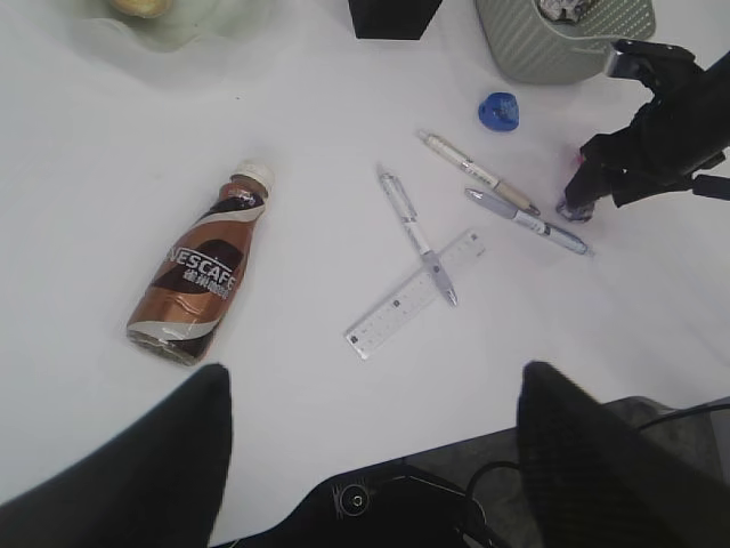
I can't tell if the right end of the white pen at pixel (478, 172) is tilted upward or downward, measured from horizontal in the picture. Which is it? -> Downward
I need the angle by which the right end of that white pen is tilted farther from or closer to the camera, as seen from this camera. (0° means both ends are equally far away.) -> 10 deg farther from the camera
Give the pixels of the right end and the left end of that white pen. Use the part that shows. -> (539, 214) and (418, 131)
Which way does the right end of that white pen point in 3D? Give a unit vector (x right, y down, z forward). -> x=0.83, y=0.54, z=0.10
